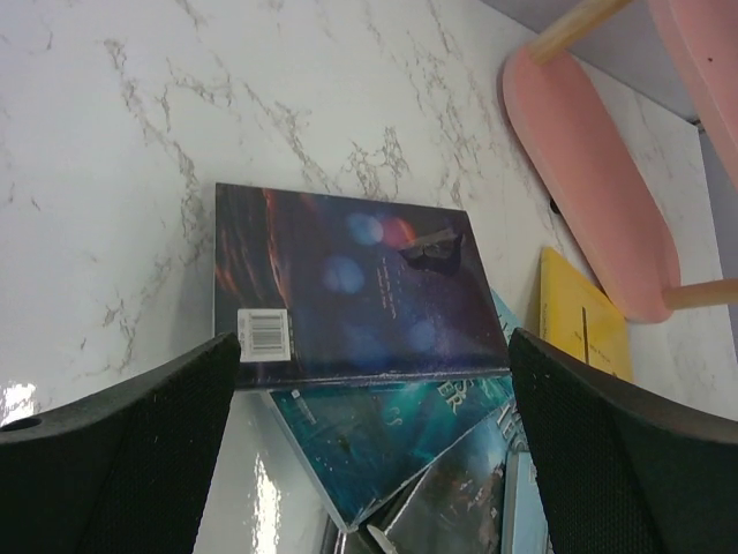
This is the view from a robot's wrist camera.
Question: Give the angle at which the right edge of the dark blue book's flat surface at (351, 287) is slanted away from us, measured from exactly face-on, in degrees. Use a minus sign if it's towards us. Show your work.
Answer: Normal (right, down, forward): [0.36, -0.44, -0.82]
Result: 21

